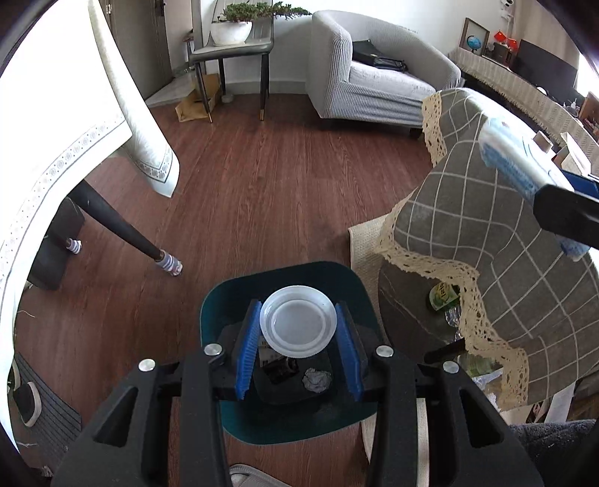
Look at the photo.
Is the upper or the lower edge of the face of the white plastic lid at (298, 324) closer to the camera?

the lower edge

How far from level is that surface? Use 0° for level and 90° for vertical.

4°

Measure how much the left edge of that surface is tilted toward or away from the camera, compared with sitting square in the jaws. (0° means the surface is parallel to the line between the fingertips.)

2° away from the camera

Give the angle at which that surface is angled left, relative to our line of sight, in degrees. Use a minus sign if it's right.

1

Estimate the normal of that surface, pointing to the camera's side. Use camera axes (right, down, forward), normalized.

(-0.01, -0.55, -0.83)

